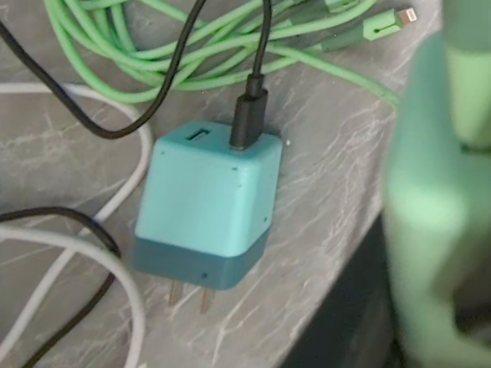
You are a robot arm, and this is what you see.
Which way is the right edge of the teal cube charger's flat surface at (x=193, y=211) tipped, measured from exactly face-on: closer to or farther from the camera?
closer

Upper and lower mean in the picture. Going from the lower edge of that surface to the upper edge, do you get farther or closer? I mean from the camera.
closer

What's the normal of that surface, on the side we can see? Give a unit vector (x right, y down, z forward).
(-0.45, 0.34, -0.83)

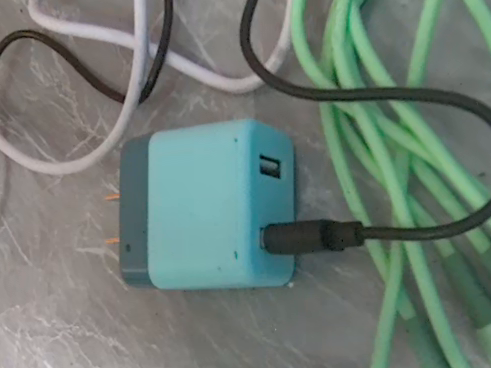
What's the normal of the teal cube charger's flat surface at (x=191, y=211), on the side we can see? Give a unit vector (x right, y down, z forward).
(-0.53, -0.13, -0.84)

